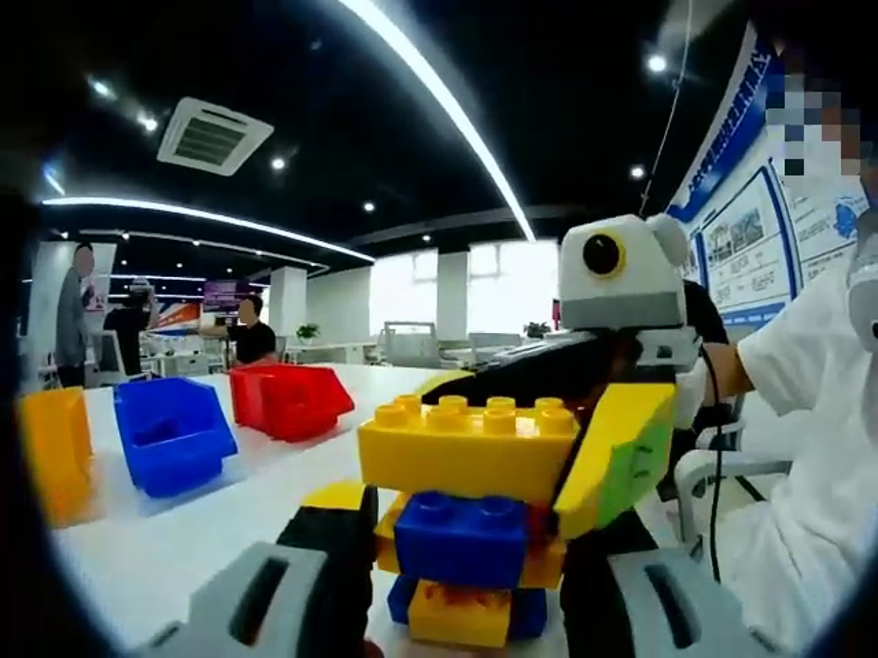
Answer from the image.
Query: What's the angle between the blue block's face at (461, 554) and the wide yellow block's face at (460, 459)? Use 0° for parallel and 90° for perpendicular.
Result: 1°
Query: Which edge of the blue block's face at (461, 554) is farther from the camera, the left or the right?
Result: left
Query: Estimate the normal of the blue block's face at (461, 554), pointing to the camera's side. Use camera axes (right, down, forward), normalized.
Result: [-0.26, -0.03, -0.96]
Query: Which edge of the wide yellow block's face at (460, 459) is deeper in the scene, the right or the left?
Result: left
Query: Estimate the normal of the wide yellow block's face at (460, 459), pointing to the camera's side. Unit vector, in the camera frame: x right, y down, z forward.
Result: [-0.27, -0.02, -0.96]
